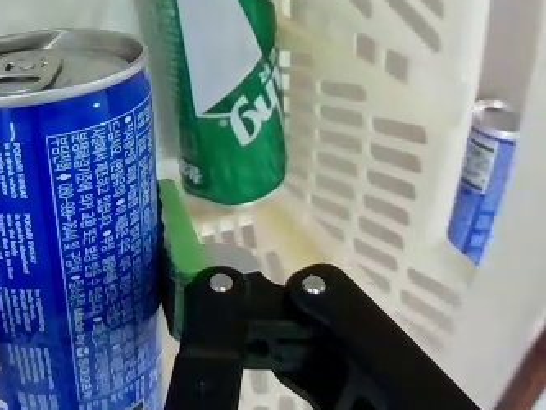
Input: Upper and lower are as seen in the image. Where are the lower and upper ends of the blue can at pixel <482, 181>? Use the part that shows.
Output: <459, 260> and <500, 101>
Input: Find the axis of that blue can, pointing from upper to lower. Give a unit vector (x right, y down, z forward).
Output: (-0.07, 0.81, 0.58)
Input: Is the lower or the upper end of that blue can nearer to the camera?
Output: Upper
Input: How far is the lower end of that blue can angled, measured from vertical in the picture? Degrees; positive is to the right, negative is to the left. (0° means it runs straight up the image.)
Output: -15
